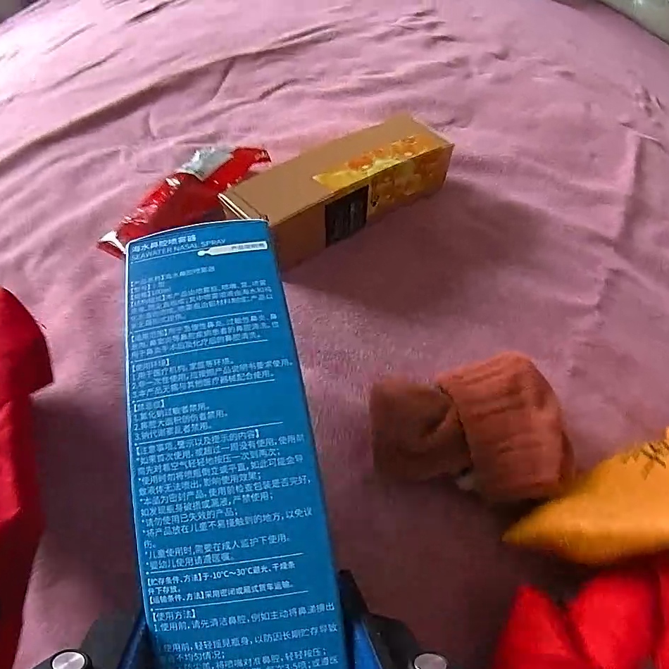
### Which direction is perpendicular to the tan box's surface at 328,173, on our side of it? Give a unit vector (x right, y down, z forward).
(0.02, -0.48, -0.88)

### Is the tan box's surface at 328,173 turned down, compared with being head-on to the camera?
No

